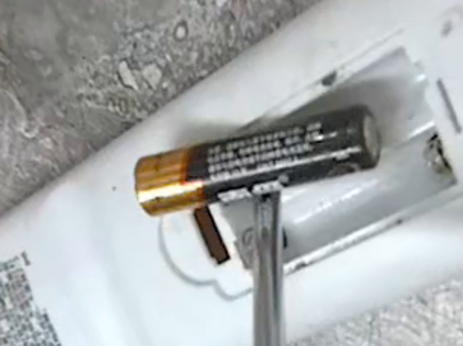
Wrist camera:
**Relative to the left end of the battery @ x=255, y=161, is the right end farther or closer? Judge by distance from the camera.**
closer

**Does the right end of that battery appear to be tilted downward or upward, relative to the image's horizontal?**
upward

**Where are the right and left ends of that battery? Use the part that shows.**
x=377, y=133 and x=133, y=189

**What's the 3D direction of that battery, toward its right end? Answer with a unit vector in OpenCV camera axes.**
(0.82, -0.18, -0.55)

